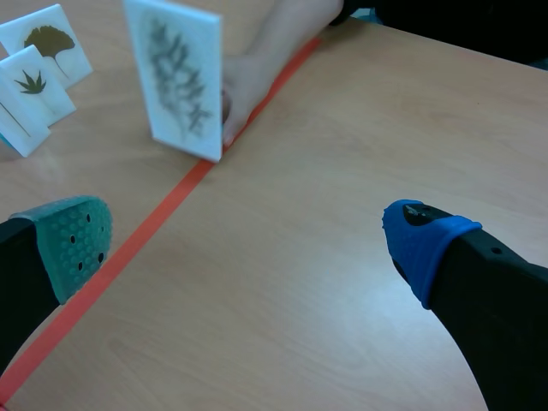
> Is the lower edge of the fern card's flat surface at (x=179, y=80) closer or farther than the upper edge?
Farther
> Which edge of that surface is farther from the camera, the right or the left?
Left
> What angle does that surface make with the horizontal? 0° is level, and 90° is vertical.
79°
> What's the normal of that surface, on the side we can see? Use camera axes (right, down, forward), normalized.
x=-0.31, y=0.68, z=-0.66
